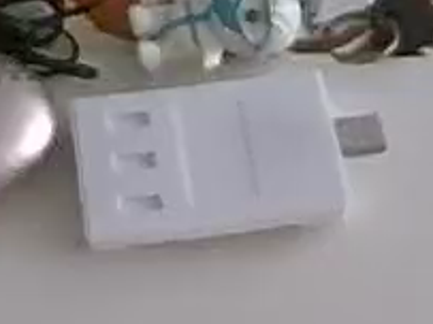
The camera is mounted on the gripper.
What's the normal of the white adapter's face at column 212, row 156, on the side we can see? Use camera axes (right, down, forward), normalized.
(0.02, -0.38, -0.92)
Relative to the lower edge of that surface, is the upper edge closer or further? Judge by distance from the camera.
Further.
